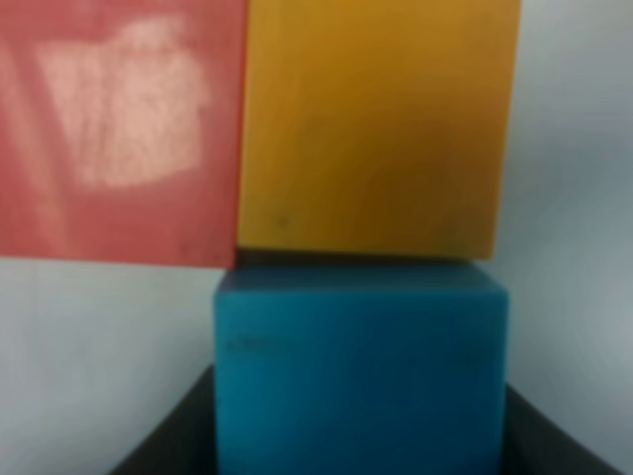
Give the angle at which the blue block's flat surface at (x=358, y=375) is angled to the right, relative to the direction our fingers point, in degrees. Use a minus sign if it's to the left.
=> 2
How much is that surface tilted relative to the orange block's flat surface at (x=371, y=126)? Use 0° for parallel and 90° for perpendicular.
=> 6°
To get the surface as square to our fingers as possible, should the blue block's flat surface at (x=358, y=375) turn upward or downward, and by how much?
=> turn it downward by 12°
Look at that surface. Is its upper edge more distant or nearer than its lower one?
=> nearer
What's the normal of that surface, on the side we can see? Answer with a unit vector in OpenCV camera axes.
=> x=0.05, y=0.17, z=-0.98
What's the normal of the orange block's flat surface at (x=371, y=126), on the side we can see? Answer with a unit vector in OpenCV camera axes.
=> x=0.12, y=0.10, z=-0.99
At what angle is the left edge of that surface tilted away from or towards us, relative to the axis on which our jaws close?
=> towards us by 7°
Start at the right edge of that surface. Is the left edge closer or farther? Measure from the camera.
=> closer
